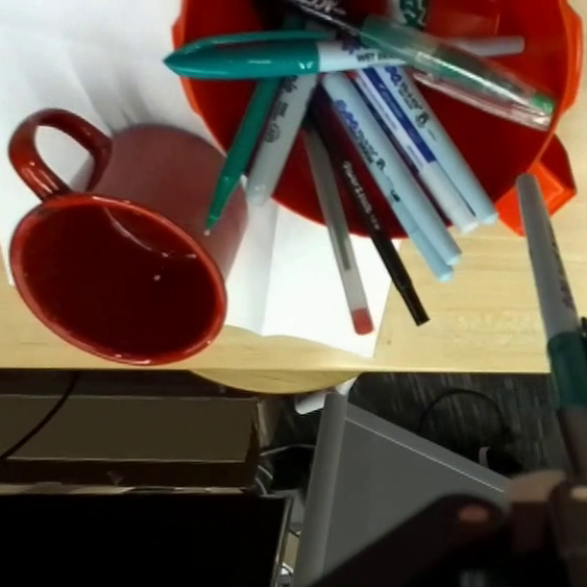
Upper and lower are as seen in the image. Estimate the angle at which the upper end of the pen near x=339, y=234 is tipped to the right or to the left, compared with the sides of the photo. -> 15 deg left
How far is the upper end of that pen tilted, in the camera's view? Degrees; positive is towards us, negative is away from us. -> -15
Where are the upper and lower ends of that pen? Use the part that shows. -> x=311, y=128 and x=365, y=334
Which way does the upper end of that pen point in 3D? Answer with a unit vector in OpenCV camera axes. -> x=-0.23, y=-0.95, z=0.19
